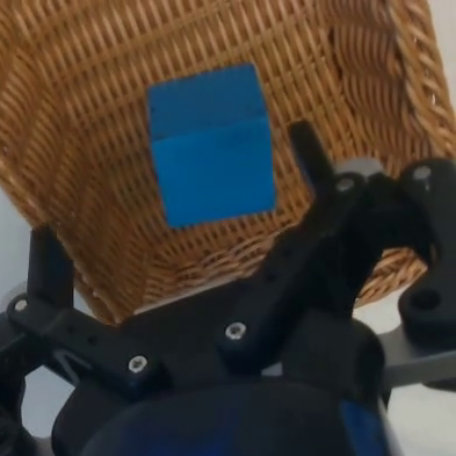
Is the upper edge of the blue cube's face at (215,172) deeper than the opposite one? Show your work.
Normal (right, down, forward): x=0.07, y=0.64, z=-0.77
Result: no
